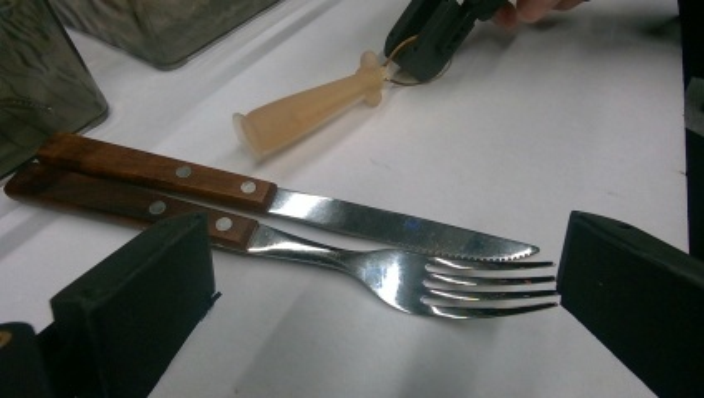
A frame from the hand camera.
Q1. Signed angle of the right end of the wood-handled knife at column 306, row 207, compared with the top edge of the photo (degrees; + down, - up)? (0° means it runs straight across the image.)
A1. 13

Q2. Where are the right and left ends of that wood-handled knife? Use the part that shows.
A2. column 535, row 260 and column 39, row 146

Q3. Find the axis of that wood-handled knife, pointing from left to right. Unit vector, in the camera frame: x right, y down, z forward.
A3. [0.97, 0.23, 0.00]

